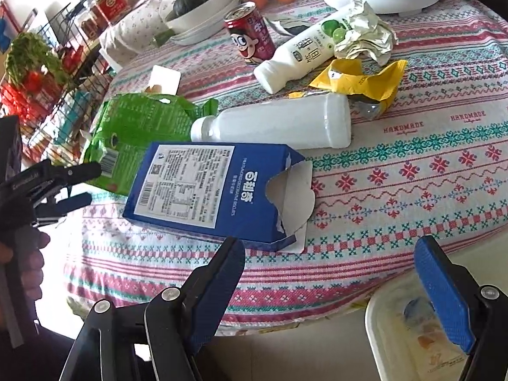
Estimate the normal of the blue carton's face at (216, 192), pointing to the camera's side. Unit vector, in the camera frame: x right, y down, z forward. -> [-0.26, -0.38, -0.89]
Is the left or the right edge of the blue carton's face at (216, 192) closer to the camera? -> The right edge
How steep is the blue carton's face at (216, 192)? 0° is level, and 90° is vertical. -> 12°
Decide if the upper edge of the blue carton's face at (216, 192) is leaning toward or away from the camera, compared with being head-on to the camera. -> Away from the camera
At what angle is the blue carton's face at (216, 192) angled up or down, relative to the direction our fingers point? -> 42° up
